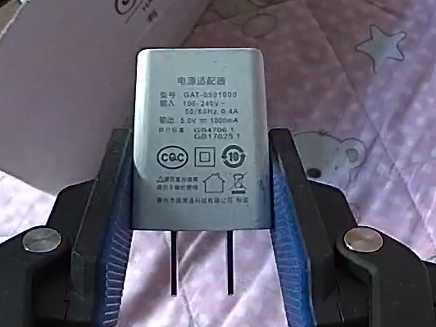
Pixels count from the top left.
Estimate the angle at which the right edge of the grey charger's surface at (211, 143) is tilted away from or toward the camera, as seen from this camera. 1 deg away
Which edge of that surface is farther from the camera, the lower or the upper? upper
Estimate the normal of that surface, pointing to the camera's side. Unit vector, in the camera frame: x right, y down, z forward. (0.04, -0.14, -0.99)
